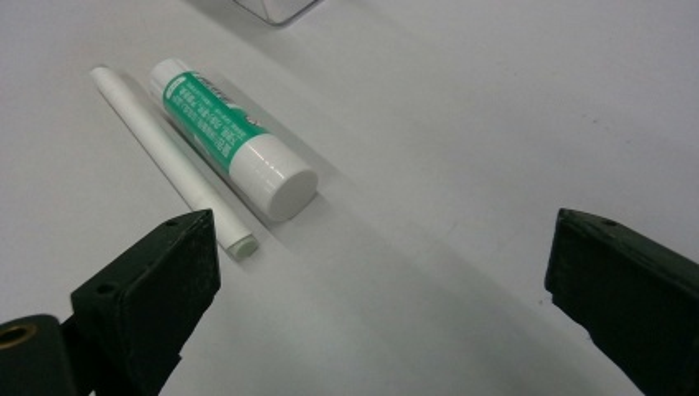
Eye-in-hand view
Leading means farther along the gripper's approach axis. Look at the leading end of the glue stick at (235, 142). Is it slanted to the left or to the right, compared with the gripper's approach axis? left
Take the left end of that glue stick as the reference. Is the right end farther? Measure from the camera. no
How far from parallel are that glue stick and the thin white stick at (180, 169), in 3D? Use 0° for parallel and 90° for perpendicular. 3 degrees
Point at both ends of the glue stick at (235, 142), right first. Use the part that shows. (304, 206) and (154, 68)
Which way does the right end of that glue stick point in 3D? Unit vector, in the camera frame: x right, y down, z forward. [0.71, 0.60, -0.36]
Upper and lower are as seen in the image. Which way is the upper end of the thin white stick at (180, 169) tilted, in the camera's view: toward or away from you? away
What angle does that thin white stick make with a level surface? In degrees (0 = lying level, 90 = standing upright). 1 degree
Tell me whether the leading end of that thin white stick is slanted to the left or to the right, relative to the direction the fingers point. left
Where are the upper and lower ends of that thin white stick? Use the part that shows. (94, 68) and (252, 252)
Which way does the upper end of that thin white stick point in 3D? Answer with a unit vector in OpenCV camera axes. [-0.69, -0.61, 0.40]
